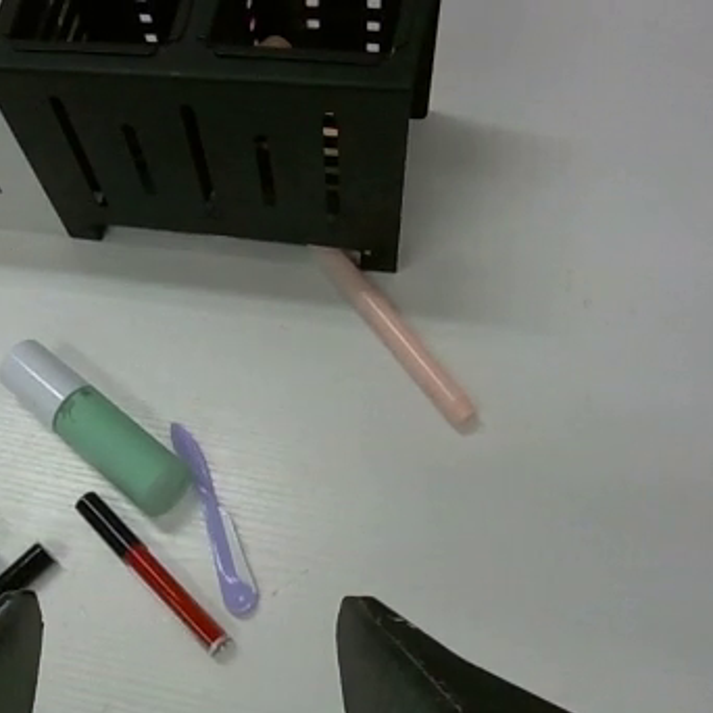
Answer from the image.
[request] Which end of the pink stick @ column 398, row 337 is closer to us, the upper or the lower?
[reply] Lower
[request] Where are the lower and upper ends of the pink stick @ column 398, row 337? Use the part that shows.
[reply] column 475, row 429 and column 321, row 246
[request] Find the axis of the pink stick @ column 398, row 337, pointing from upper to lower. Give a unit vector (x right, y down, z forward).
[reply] [0.59, 0.73, -0.35]
